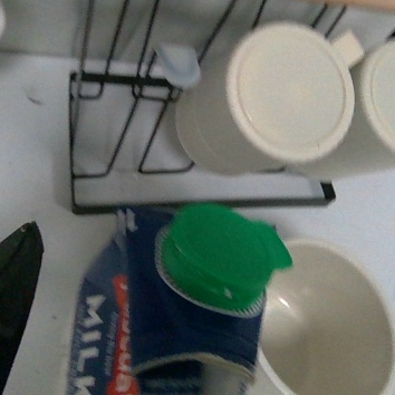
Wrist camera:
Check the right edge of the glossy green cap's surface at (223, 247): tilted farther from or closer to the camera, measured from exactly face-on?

Farther from the camera

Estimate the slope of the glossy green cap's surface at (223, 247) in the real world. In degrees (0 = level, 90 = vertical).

17°

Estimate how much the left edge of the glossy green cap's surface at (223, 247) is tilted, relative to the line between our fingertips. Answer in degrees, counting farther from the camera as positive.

-17

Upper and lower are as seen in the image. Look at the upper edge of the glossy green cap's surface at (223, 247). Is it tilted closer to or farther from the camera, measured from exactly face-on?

Farther from the camera

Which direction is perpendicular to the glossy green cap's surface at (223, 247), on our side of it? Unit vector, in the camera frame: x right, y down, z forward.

[0.34, -0.66, -0.67]

